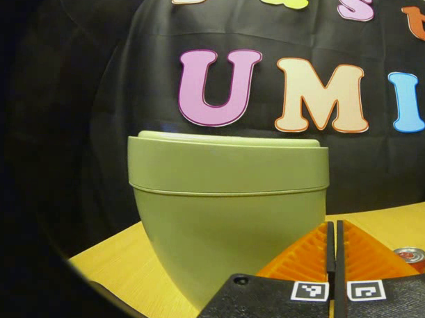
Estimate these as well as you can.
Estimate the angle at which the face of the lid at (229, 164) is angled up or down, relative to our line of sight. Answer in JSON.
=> {"direction": "down", "degrees": 7}
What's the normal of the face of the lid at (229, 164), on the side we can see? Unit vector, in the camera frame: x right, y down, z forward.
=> [-0.04, 0.10, -0.99]
